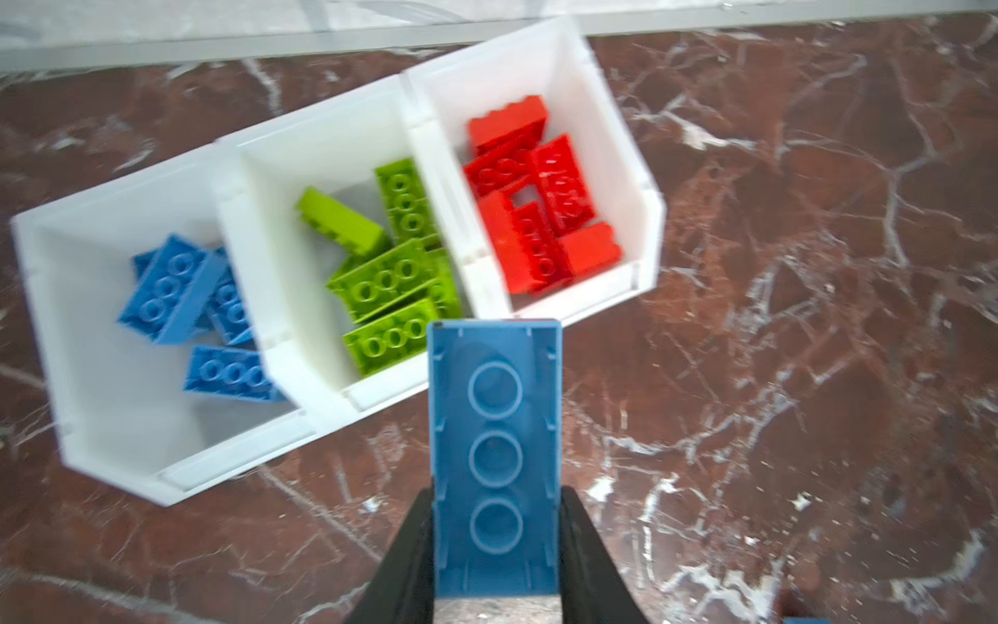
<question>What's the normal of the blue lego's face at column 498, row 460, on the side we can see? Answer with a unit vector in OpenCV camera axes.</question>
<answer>x=-0.01, y=0.02, z=-1.00</answer>
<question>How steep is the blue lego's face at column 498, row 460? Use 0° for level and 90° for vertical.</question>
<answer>10°</answer>
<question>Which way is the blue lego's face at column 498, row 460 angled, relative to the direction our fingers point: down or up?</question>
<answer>up</answer>
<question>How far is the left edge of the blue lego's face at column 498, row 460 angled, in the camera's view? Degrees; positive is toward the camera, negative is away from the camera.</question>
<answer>-1</answer>
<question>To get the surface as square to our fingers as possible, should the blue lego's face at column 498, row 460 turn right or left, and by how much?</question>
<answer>turn it right by 2°</answer>
